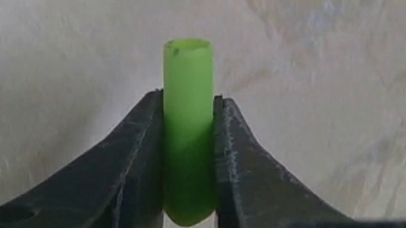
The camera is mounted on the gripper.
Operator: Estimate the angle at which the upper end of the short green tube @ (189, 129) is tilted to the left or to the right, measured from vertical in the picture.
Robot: 0°
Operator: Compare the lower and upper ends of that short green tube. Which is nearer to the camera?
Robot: the upper end
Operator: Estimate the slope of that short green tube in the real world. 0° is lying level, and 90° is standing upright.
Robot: 15°
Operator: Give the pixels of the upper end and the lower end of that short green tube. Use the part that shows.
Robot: (188, 38) and (189, 225)
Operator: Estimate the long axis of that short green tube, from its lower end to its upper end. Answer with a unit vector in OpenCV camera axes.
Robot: [0.00, -0.94, -0.34]
